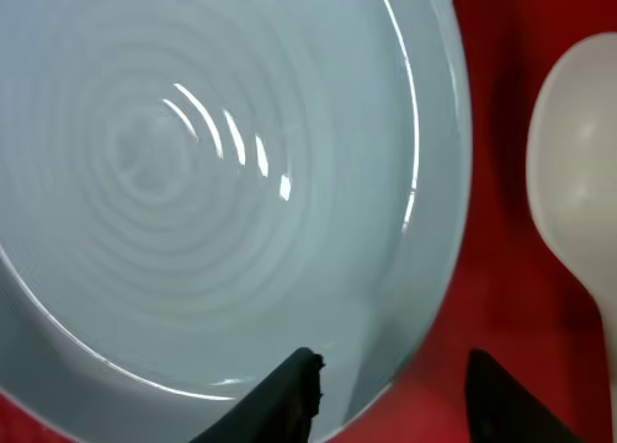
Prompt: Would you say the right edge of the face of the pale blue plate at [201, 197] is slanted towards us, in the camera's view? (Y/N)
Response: Y

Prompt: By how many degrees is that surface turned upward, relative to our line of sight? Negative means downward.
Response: -12

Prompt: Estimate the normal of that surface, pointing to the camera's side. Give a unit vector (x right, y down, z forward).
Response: x=-0.43, y=0.21, z=-0.88

